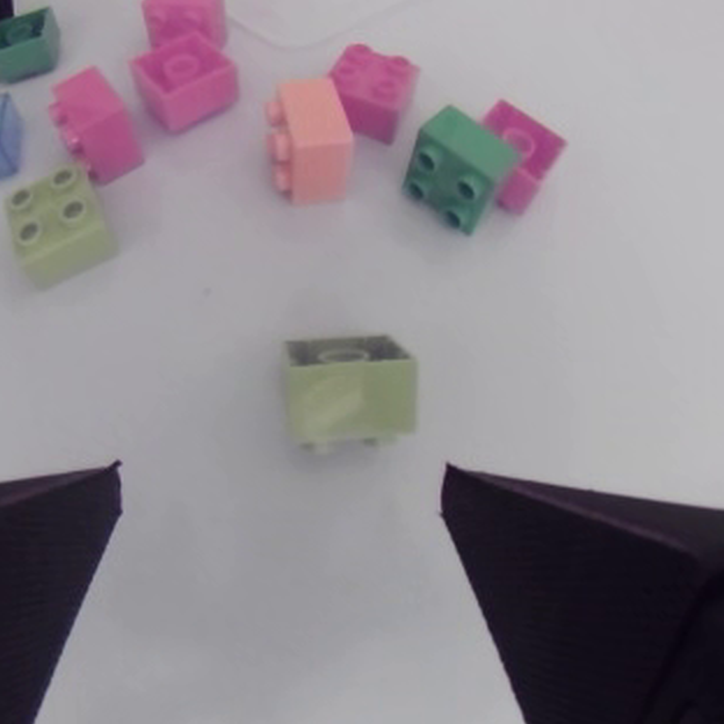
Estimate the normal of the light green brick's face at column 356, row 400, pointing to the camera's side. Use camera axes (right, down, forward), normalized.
[0.17, 0.12, -0.98]
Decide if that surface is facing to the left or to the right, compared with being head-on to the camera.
To the right
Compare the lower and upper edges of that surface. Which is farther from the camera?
The lower edge
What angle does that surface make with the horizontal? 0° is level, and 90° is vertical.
26°
